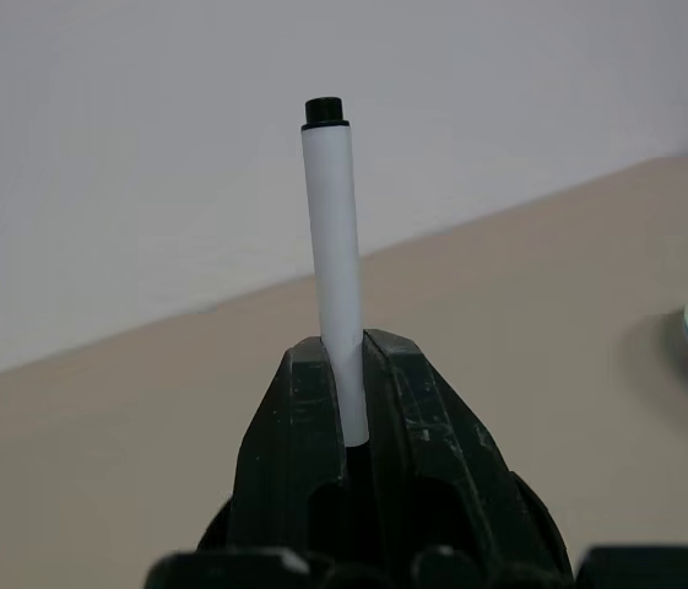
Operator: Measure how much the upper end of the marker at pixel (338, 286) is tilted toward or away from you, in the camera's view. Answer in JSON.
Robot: {"direction": "toward", "degrees": 8}
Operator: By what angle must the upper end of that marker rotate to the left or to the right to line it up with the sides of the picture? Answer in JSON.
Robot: {"turn": "right", "degrees": 6}
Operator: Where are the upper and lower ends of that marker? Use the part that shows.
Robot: (322, 125) and (353, 446)
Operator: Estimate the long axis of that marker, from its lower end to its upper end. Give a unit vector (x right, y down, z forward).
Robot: (-0.09, -0.99, -0.14)
